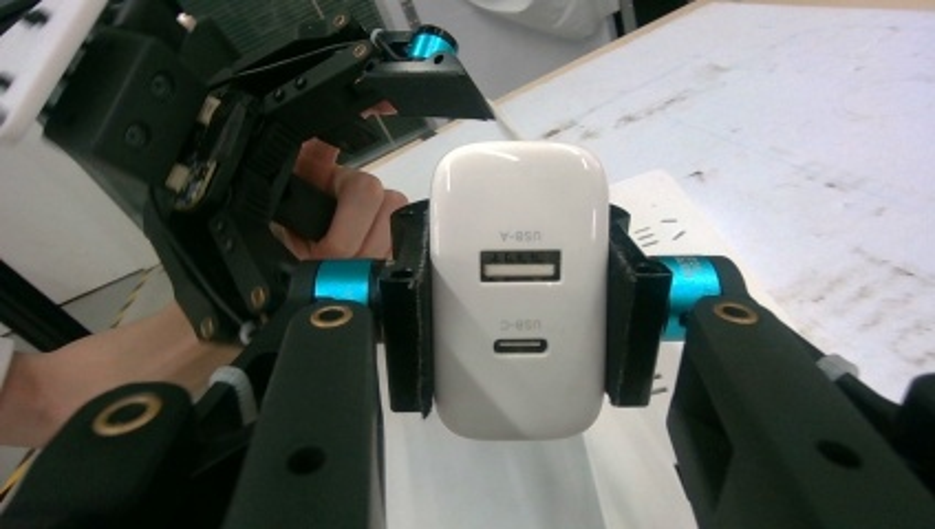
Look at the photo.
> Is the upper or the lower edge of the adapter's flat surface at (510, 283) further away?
the lower edge
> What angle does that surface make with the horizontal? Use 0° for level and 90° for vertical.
62 degrees
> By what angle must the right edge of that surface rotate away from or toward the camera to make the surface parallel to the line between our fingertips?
turn it 3 degrees away from the camera
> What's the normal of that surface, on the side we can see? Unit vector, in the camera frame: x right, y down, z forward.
x=-0.04, y=0.12, z=-0.99
